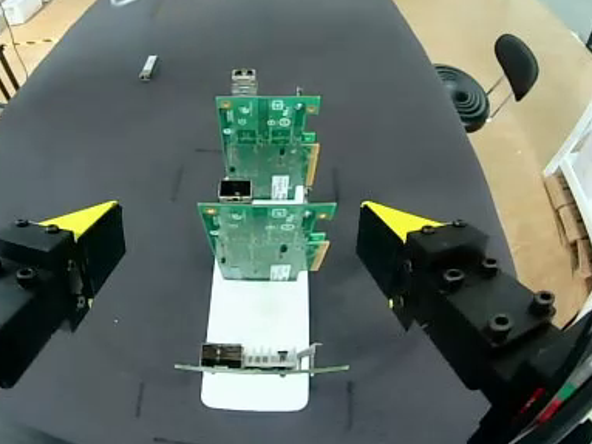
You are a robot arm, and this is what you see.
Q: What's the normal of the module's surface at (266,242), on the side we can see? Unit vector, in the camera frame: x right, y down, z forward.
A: (0.05, 0.88, -0.47)
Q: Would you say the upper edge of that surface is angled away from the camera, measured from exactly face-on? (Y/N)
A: N
